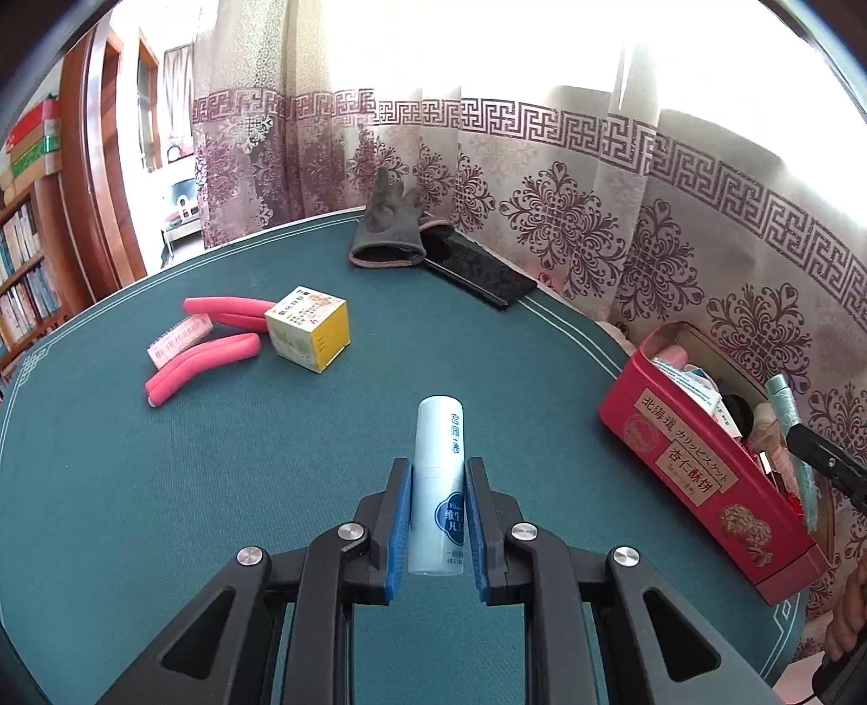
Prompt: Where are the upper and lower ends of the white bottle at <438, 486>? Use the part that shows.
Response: <442, 395> and <433, 576>

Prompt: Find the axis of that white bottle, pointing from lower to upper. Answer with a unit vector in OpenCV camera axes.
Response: [0.05, -0.71, 0.70]

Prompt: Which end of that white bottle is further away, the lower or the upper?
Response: Upper.

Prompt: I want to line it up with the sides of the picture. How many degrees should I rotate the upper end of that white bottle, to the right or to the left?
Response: Turn it 3 degrees left.

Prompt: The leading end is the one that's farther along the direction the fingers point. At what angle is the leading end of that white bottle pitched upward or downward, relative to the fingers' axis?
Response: 35 degrees up.

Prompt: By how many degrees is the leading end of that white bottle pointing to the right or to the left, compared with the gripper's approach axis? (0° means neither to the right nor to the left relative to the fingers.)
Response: 3 degrees right.

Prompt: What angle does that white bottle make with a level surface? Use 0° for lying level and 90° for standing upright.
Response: 3 degrees.

